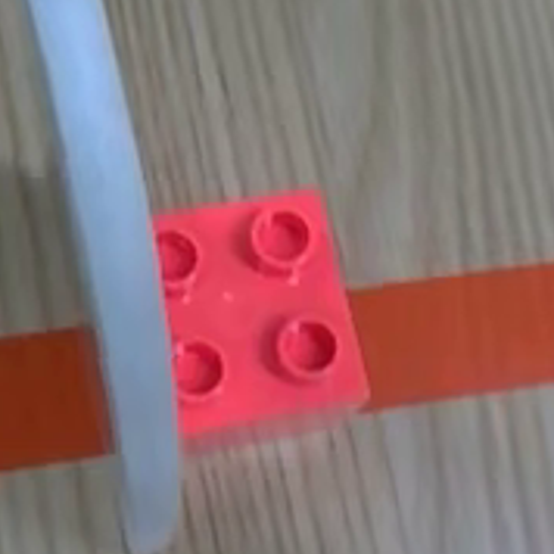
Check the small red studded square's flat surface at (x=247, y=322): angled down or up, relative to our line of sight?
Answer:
Up
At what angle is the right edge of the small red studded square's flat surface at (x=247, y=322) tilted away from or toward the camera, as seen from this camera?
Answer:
Away by 5°
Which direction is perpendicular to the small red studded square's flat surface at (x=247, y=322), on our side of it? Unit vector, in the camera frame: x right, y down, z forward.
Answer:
[0.11, -0.29, -0.95]
